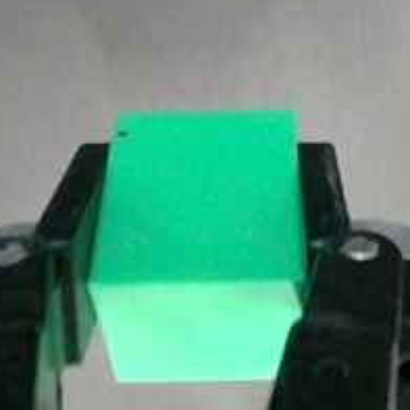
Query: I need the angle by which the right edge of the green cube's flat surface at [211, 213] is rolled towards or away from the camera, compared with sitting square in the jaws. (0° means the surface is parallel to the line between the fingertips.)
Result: 1 degree towards.
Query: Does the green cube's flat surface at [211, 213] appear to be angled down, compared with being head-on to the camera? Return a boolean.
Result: False
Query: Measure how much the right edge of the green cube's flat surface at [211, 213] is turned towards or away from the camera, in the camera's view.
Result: 6 degrees towards.
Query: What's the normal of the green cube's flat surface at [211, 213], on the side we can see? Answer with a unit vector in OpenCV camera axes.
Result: (-0.08, -0.61, -0.79)
